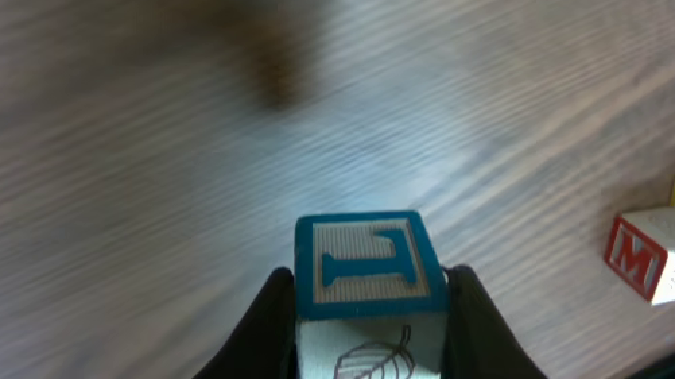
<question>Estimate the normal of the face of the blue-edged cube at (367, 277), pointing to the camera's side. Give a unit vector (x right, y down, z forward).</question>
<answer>(-0.03, -0.79, -0.61)</answer>
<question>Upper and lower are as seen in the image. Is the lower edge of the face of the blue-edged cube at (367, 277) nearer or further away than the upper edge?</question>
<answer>nearer</answer>
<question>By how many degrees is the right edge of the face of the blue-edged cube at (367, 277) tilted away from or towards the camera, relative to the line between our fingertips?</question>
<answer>0°</answer>
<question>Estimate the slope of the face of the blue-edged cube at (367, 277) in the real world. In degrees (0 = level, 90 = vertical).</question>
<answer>83°</answer>
